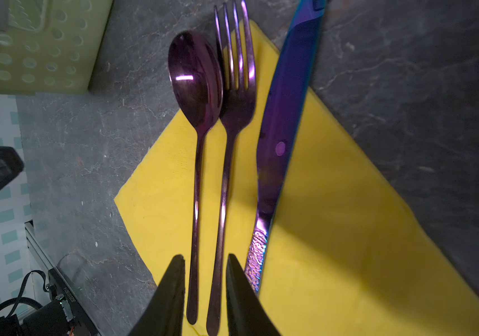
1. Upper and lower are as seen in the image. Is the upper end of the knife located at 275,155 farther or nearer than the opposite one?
nearer
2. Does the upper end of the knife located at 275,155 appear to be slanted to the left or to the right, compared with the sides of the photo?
right
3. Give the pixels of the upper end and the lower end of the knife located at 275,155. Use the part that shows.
303,0 and 249,291
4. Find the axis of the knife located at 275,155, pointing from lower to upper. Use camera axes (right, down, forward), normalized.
(0.15, -0.96, -0.25)
